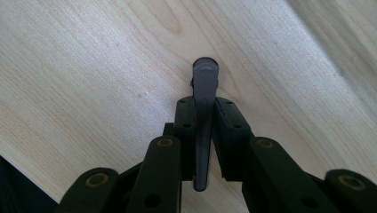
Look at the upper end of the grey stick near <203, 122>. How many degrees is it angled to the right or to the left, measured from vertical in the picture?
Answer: 1° to the right
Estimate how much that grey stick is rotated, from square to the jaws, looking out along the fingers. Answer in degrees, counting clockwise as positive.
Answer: 0
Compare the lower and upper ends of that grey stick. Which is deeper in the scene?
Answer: the lower end
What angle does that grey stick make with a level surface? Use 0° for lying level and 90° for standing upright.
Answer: 3°
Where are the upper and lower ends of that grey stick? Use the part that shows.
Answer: <204, 57> and <202, 191>
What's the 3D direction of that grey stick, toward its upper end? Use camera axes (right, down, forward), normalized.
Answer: x=0.00, y=-0.97, z=-0.26
